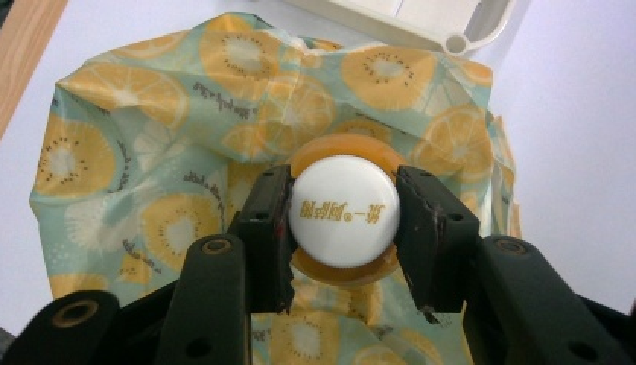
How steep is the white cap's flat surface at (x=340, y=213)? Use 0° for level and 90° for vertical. 6°
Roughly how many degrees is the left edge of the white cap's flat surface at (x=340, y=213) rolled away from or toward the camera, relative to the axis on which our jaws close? away by 4°
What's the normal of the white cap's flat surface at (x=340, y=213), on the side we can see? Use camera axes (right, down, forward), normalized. (-0.05, 0.04, -1.00)
